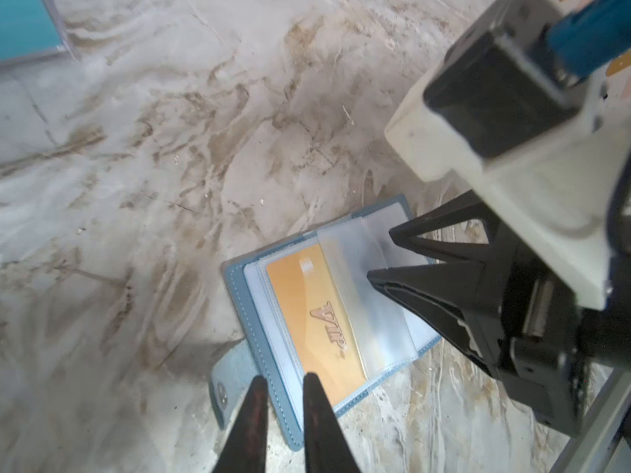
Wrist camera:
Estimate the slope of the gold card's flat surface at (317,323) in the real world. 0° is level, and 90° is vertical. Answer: 1°.
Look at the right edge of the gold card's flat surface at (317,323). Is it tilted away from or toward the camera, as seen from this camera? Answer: Away.
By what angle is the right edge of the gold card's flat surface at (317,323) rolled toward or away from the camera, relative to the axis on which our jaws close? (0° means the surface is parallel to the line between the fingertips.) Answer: 21° away.
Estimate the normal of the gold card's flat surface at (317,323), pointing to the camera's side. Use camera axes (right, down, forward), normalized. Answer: [0.46, -0.25, -0.85]
